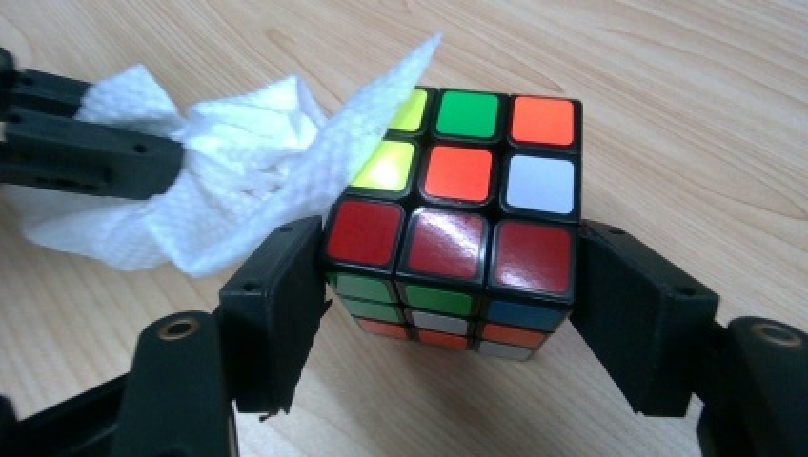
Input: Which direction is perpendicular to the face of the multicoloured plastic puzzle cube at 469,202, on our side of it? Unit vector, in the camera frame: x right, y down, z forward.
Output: (-0.09, -0.44, -0.90)
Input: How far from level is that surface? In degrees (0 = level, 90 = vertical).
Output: 2°
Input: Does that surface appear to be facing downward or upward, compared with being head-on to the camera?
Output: Upward
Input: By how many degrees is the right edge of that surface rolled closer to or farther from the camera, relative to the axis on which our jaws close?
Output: Closer to the camera by 6°
